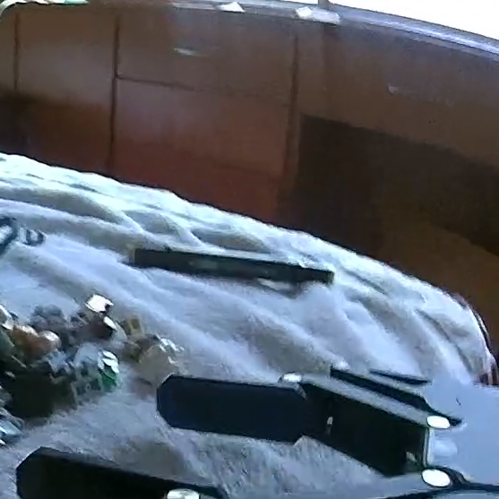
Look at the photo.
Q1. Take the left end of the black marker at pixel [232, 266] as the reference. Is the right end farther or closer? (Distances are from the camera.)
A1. farther

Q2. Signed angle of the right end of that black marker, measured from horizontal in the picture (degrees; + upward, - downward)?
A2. -7

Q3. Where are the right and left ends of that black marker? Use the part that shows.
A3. [333, 279] and [130, 256]

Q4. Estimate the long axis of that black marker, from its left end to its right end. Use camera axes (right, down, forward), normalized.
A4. [0.96, 0.09, 0.28]

